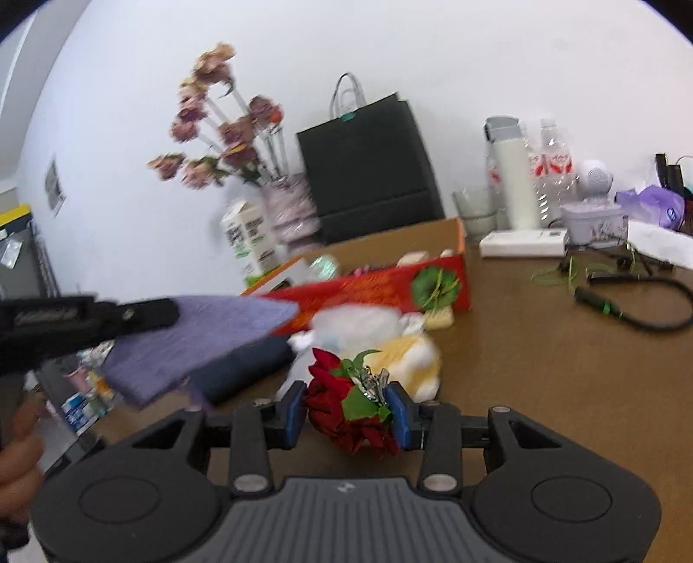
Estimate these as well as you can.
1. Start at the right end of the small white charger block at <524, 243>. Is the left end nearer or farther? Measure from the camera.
farther
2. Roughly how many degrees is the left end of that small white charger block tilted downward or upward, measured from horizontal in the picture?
down by 2°
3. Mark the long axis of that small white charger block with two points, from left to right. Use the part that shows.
<479, 245> and <569, 243>
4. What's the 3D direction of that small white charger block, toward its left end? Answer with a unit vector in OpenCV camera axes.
(-0.66, 0.01, 0.75)
